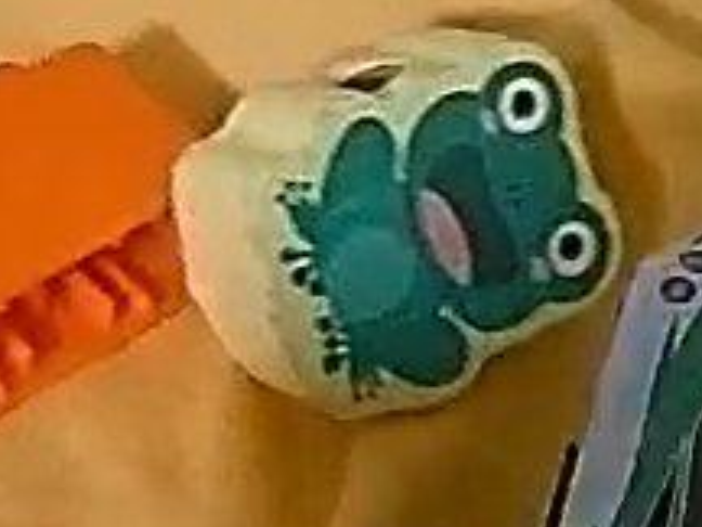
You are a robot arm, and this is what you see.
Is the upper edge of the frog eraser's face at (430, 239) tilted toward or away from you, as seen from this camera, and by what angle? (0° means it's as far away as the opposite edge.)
toward by 8°
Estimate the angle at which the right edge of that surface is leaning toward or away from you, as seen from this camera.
away by 30°
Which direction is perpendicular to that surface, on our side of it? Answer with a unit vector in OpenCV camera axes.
x=0.47, y=0.13, z=-0.87
